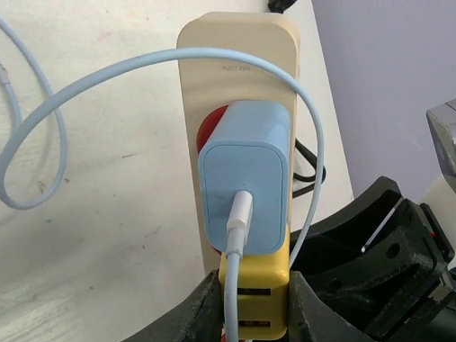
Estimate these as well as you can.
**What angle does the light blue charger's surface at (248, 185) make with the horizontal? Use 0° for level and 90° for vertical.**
64 deg

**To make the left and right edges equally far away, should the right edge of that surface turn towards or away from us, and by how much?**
turn it away from us by 5 deg

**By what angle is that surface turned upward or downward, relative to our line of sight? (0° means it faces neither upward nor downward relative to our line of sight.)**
down by 24 deg

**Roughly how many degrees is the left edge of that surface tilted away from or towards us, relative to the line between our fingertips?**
away by 1 deg

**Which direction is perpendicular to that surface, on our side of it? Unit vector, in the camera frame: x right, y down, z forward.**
(-0.13, 0.37, -0.92)

